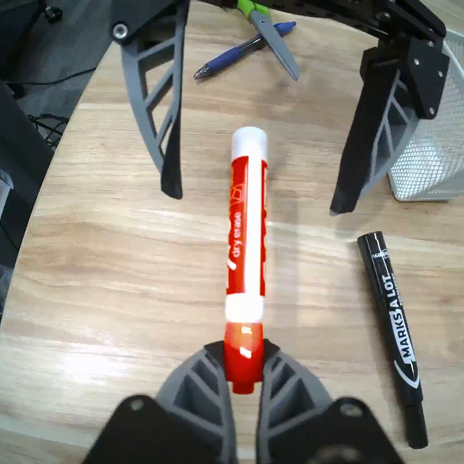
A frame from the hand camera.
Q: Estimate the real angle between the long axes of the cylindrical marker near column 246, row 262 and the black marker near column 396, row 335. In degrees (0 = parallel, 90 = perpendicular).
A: 15°
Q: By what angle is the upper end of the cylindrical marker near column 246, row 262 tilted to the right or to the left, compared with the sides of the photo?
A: 2° right
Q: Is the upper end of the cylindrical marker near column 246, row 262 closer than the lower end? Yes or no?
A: no
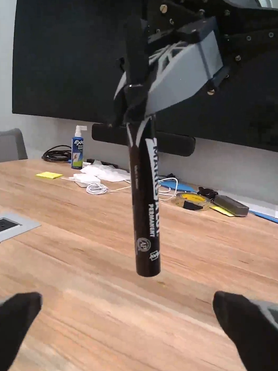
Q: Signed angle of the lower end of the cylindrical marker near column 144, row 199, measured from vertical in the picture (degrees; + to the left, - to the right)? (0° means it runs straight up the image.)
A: -3
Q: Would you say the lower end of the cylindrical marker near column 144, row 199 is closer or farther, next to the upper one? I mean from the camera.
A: farther
